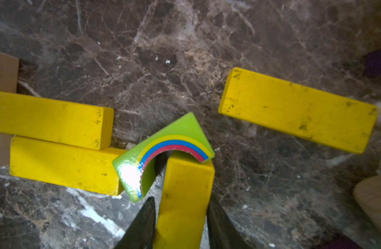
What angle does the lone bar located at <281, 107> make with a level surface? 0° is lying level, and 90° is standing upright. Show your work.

Ends: right <375, 135>; left <223, 89>
Axis, left to right (right, down, forward): [0.96, 0.29, 0.01]
Up: [-0.02, 0.06, -1.00]
Result: 0°

